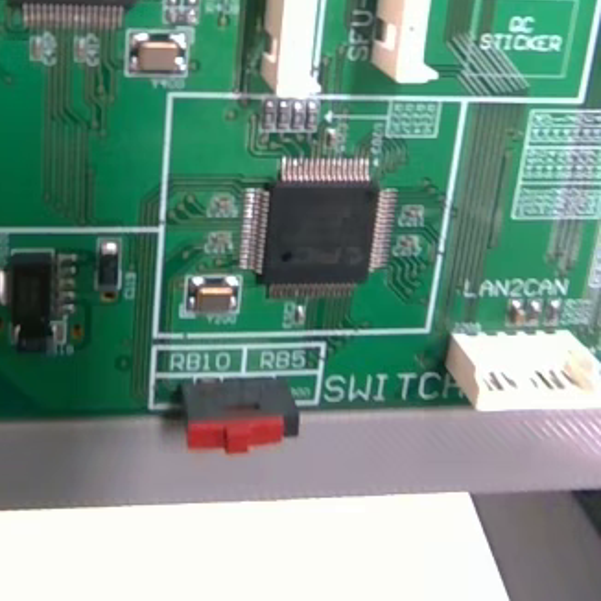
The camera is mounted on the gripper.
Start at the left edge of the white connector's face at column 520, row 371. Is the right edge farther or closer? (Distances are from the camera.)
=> farther
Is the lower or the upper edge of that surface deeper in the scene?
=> upper
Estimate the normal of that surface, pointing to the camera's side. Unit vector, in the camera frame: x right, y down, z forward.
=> [0.32, -0.47, -0.82]
